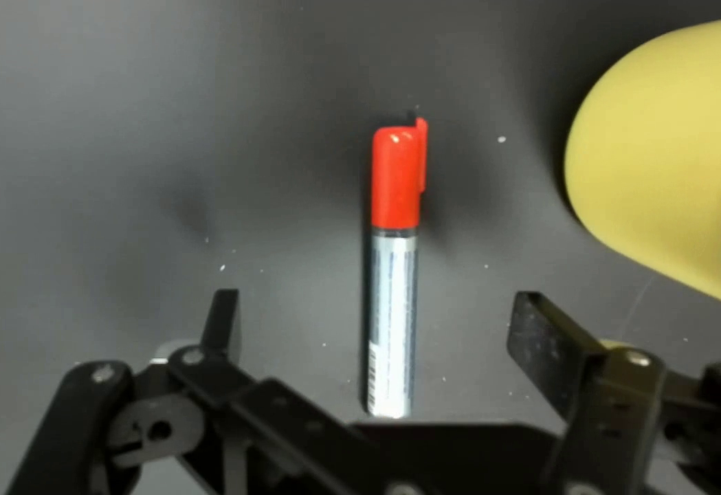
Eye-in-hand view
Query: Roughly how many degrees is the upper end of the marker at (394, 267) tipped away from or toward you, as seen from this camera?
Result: Toward by 22 degrees
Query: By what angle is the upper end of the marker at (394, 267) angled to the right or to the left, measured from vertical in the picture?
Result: Right by 2 degrees
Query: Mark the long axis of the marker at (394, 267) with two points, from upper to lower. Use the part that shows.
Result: (399, 118) and (389, 417)
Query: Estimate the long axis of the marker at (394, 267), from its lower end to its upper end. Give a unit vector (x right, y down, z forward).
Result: [0.01, -0.95, -0.31]
